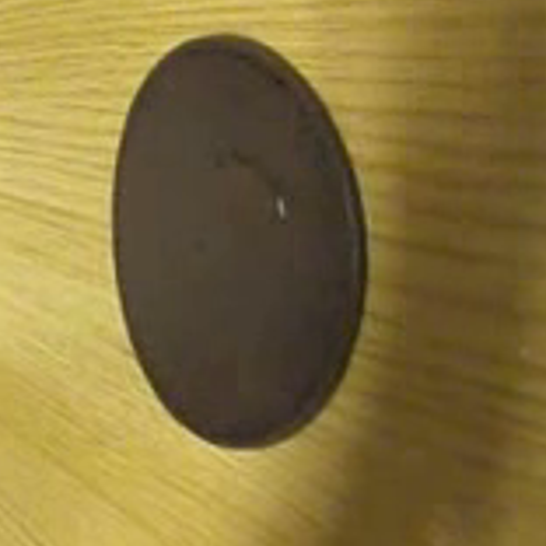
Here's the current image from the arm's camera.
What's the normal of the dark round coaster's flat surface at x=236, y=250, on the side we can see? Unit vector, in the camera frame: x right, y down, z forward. x=-0.76, y=0.13, z=-0.64
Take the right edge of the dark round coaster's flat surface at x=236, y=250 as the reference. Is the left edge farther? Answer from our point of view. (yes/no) Yes
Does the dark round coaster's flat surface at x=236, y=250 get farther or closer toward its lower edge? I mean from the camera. Farther
